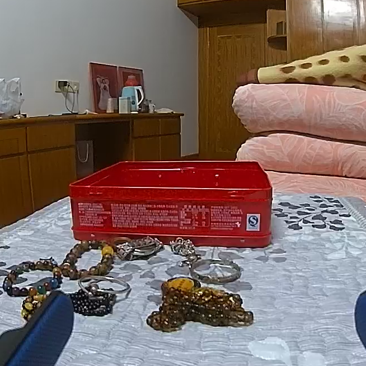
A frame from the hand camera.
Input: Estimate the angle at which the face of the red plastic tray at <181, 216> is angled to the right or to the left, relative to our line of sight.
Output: left by 8 deg
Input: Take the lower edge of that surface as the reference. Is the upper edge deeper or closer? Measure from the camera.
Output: closer
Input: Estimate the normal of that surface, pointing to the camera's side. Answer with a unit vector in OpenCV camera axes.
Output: x=-0.14, y=0.18, z=-0.97
